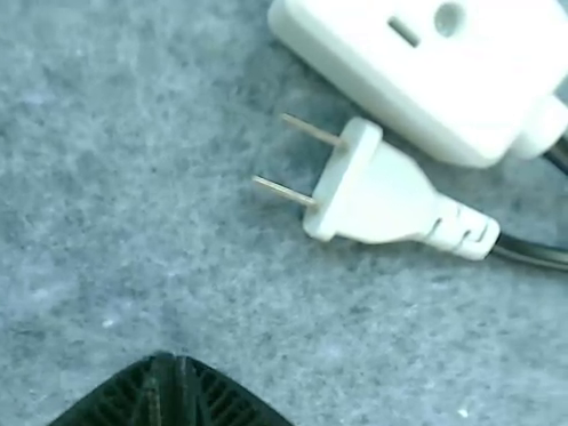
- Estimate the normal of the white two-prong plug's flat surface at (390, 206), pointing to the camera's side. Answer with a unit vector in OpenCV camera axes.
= (0.32, 0.23, -0.92)
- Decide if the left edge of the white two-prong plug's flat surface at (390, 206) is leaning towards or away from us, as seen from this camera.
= Towards us
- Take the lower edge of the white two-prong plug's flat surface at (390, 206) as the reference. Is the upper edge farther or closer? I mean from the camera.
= Closer
